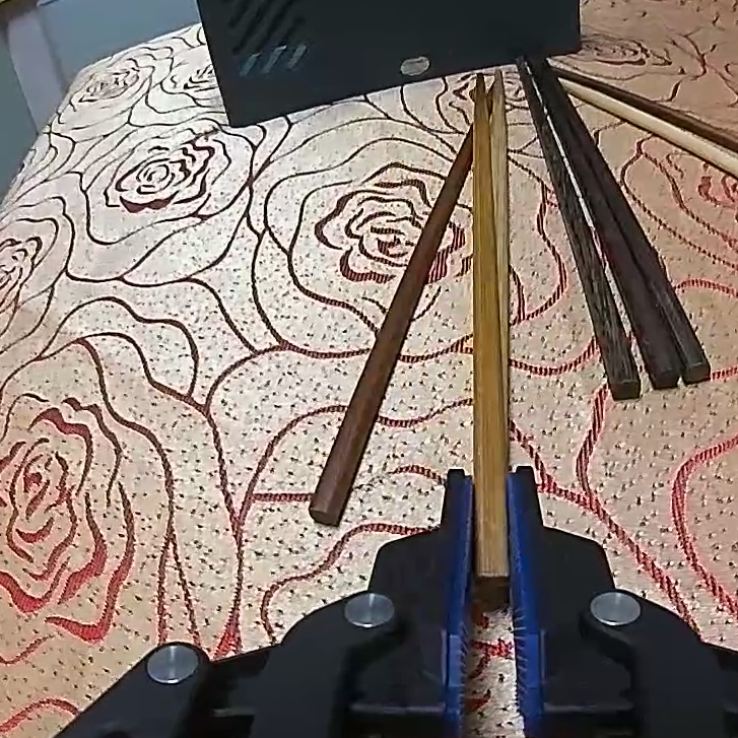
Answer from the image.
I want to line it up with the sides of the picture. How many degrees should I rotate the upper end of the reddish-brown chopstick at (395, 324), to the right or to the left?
Turn it 22 degrees to the left.
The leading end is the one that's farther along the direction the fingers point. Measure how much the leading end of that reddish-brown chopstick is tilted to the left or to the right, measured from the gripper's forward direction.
12 degrees to the right.
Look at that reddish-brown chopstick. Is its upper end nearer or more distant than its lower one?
More distant.
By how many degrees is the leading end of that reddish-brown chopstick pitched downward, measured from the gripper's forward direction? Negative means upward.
-30
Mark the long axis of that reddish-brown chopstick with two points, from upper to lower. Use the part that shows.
(477, 127) and (320, 524)
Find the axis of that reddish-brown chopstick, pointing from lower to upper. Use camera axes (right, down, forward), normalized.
[0.29, -0.73, 0.62]
